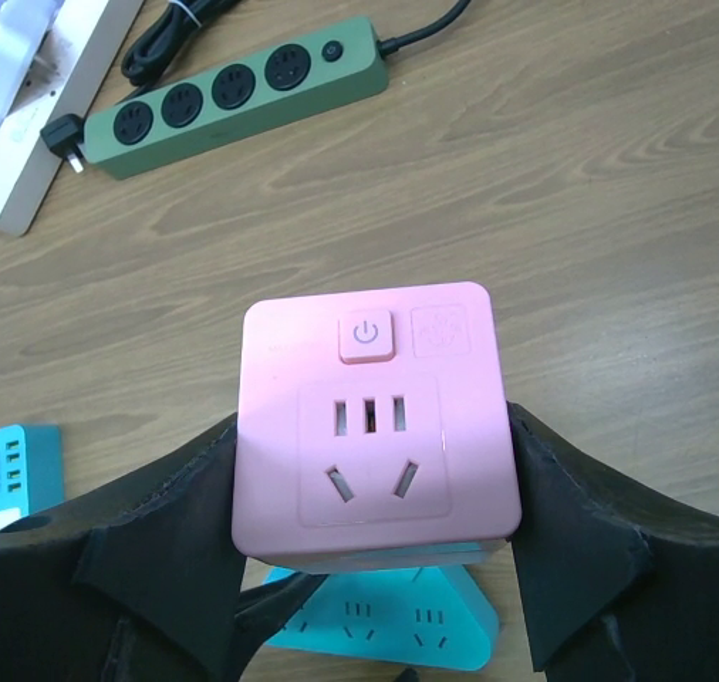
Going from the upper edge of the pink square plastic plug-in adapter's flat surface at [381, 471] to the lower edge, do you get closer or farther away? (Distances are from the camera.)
closer
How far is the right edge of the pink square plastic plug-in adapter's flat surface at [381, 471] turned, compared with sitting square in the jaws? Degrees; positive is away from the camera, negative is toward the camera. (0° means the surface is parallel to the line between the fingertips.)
-2
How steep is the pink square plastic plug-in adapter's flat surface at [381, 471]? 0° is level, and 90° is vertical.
17 degrees
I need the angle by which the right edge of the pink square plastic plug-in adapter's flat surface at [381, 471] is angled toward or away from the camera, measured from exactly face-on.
toward by 5 degrees
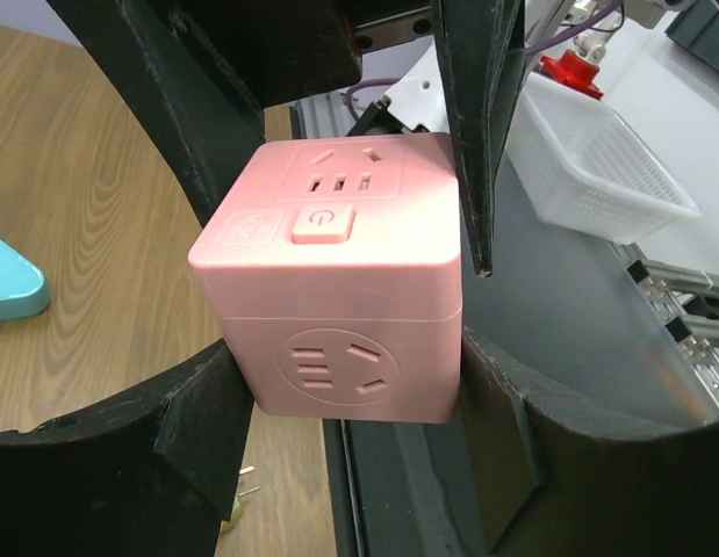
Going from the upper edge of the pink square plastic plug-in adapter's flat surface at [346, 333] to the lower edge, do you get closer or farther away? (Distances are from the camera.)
farther away
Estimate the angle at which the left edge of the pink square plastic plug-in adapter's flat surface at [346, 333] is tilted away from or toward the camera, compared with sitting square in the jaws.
away by 7 degrees
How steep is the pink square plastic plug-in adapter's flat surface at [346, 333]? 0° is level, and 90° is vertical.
87 degrees
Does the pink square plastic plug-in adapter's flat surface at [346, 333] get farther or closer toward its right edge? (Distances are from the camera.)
closer
